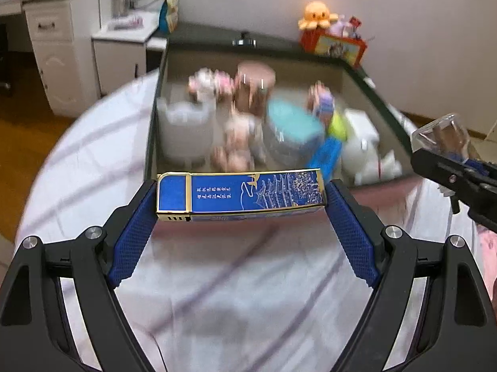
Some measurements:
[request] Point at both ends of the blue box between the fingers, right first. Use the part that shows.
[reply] [324, 188] and [156, 196]
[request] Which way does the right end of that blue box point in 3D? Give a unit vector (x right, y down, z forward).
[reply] [0.99, -0.05, 0.16]
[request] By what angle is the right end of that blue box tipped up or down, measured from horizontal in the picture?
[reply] up by 3°
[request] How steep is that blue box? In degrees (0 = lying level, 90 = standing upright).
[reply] 6°
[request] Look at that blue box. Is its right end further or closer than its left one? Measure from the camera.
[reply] further
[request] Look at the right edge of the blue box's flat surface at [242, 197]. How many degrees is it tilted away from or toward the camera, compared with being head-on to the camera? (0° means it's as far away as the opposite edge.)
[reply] away by 7°
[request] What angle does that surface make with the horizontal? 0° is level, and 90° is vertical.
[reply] 14°
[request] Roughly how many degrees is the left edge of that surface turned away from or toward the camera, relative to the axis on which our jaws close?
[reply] toward by 6°
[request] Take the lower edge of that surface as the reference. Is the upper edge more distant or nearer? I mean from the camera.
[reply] more distant
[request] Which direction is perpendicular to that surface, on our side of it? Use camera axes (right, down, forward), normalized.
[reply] [0.14, -0.35, -0.93]
